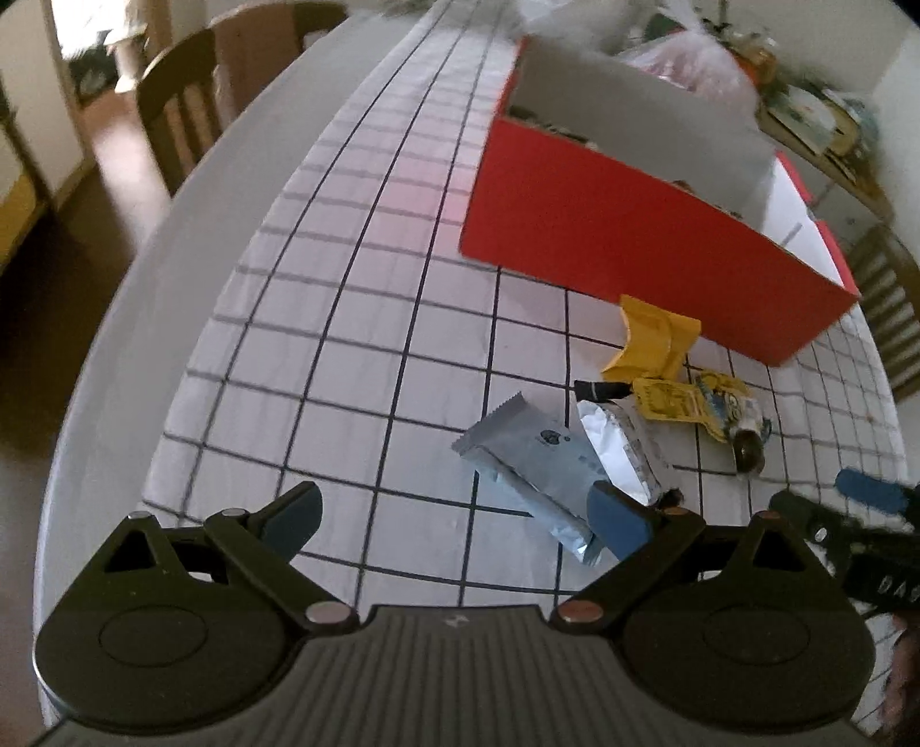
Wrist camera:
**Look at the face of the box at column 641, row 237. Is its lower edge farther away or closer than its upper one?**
farther away

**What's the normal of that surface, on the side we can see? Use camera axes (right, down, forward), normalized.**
(-0.24, 0.87, -0.44)

